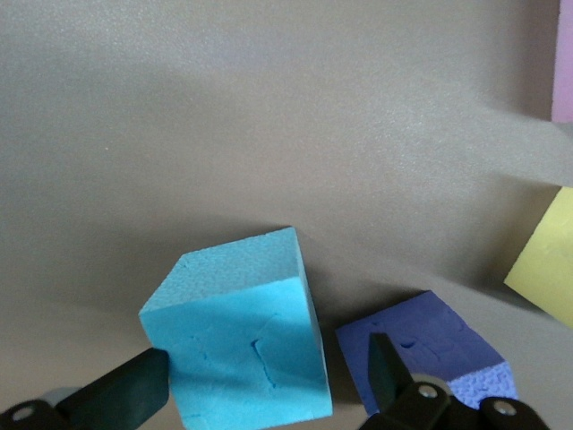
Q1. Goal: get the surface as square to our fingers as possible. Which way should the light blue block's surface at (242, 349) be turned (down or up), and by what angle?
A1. Turn it up by 9 degrees

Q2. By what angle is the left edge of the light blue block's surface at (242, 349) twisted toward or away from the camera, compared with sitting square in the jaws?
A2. Toward by 1 degree

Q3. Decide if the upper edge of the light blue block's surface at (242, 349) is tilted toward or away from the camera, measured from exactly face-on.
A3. Toward

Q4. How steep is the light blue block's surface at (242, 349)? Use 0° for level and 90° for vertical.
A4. 3 degrees

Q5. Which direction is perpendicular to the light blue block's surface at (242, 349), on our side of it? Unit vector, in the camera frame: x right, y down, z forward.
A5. x=0.01, y=0.24, z=-0.97

